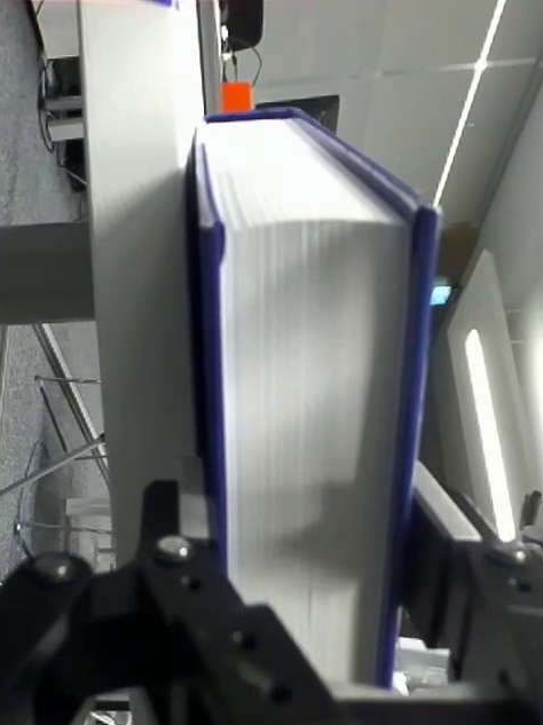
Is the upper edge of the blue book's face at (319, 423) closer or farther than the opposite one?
closer

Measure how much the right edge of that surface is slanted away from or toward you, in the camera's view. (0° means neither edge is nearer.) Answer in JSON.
{"direction": "away", "degrees": 5}

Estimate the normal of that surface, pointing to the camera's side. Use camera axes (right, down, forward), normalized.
[0.02, 0.30, -0.95]

